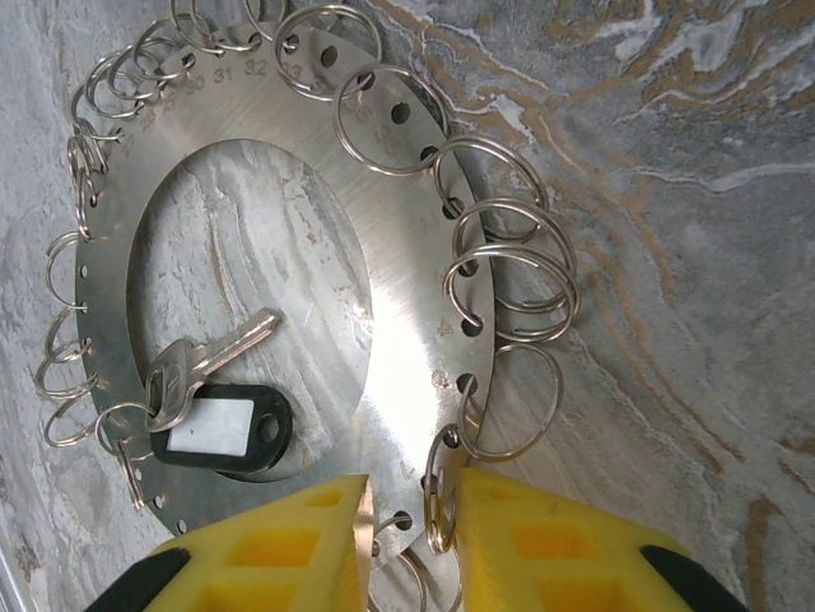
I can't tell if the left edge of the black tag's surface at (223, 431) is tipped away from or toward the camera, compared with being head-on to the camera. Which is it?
away from the camera

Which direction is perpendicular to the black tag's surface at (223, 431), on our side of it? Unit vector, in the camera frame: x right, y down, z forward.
x=-0.45, y=-0.25, z=-0.86

